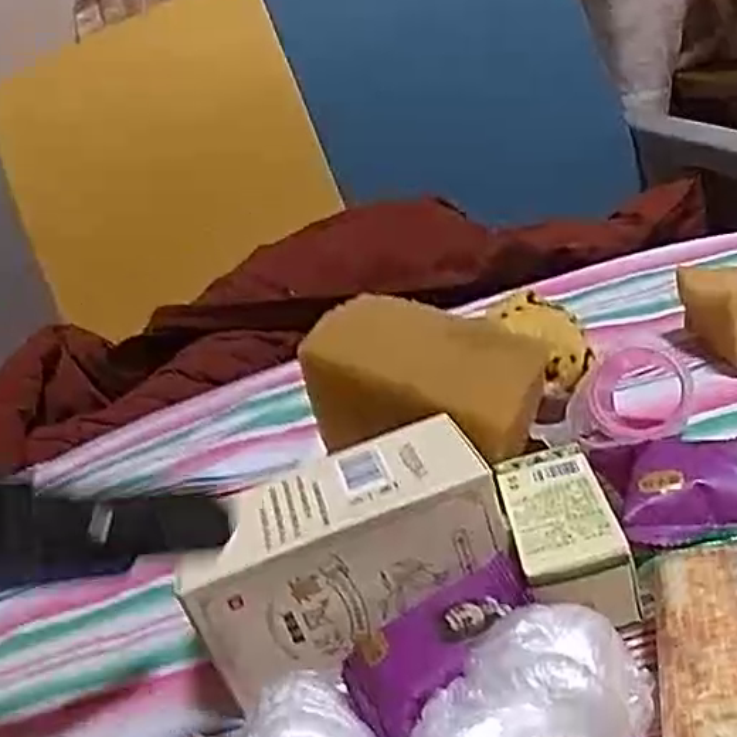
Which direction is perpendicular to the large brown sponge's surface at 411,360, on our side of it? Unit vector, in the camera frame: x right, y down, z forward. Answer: [-0.01, -0.76, -0.66]
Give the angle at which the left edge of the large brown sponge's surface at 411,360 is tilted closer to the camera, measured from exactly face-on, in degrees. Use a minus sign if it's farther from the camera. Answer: 3
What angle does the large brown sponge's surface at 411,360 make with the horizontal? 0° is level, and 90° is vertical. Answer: 27°
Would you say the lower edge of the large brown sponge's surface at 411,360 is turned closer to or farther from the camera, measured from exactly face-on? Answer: closer to the camera
